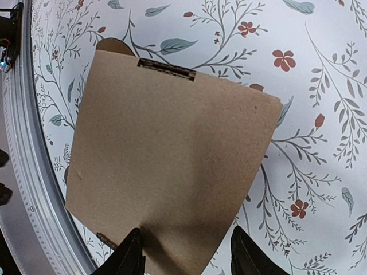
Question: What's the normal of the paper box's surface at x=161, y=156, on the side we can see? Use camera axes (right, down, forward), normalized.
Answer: (-0.35, 0.06, -0.94)

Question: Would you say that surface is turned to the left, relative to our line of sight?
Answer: Yep.

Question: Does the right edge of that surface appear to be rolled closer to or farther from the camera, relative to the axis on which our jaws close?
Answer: Closer to the camera.

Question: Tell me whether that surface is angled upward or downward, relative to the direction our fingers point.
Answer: Upward.

